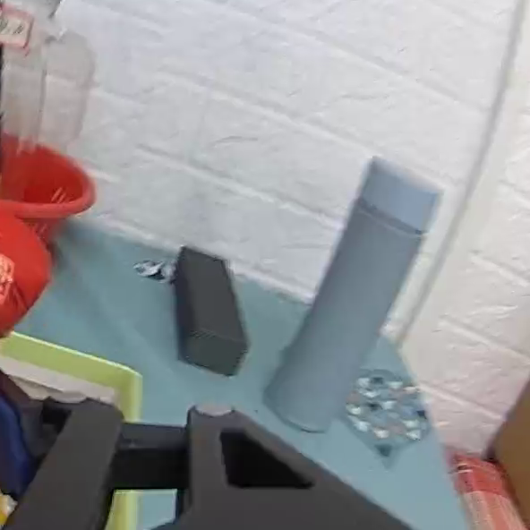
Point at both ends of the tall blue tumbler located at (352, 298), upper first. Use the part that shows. (400, 167) and (291, 424)
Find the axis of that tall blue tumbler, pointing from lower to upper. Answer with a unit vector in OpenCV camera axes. [0.36, -0.89, -0.29]
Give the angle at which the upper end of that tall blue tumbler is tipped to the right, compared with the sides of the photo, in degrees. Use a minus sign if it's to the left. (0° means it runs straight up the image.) 23
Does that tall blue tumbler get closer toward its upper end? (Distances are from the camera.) Yes.
